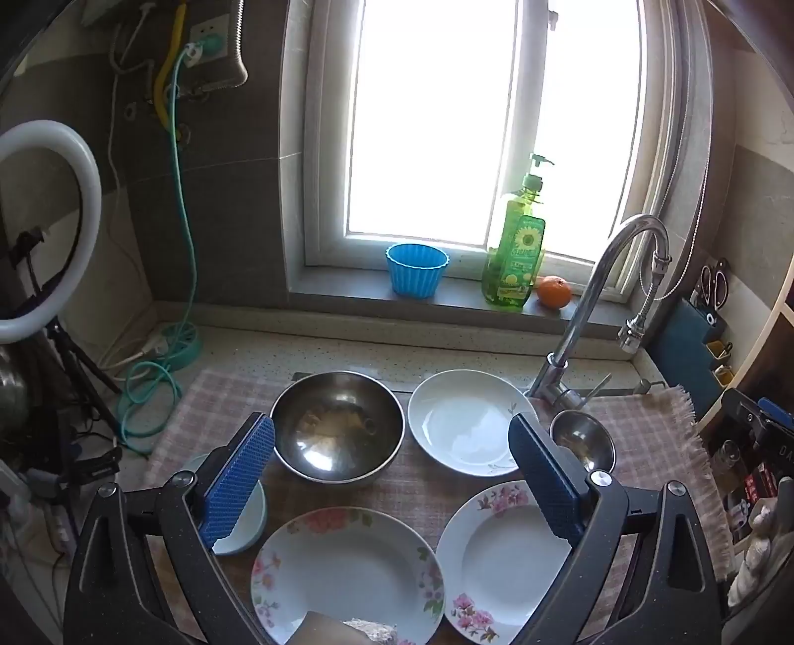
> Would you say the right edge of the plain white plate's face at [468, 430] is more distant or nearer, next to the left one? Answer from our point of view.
More distant.
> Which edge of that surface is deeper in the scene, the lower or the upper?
Upper.
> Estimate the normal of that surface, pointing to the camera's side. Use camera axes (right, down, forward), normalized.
[0.09, -0.83, -0.56]
